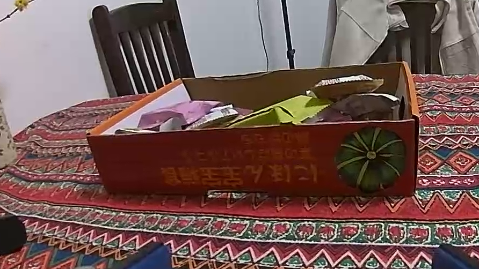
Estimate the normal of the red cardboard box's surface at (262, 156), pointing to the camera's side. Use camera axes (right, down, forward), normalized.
[-0.32, 0.42, -0.85]
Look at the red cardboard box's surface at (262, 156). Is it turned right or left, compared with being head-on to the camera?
Left.
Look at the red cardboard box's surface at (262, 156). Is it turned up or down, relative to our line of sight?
Down.
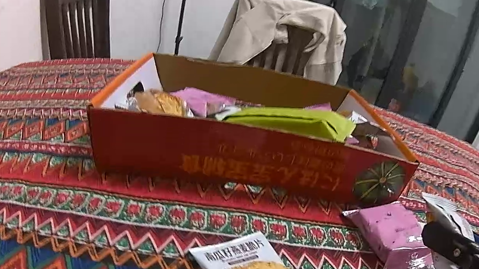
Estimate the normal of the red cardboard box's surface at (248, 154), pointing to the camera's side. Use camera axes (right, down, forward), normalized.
[0.01, 0.51, -0.86]
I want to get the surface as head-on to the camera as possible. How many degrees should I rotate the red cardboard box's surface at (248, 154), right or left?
Turn it left by 2 degrees.
